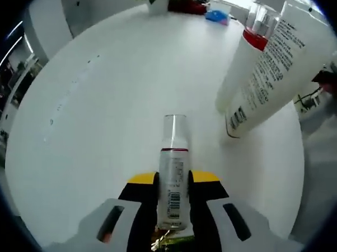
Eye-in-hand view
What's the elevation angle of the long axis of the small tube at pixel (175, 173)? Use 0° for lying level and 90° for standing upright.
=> 9 deg
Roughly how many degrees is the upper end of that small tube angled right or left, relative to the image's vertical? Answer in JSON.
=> {"direction": "right", "degrees": 1}
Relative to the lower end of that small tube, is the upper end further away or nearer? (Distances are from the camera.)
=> further away
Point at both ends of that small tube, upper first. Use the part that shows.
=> (175, 114) and (173, 230)
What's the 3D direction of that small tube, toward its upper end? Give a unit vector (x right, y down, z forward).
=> [0.03, -0.83, 0.55]
